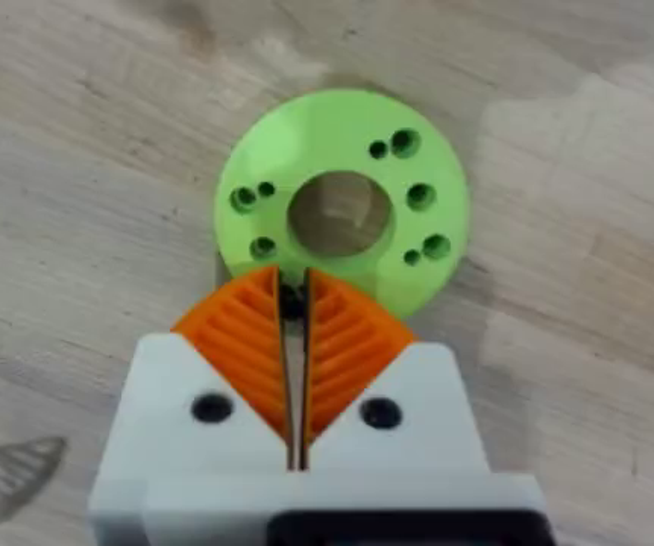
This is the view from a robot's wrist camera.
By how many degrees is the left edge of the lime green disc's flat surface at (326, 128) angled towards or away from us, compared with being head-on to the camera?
1° towards

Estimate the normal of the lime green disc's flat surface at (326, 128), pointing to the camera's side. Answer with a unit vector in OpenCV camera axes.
x=0.02, y=0.33, z=-0.94

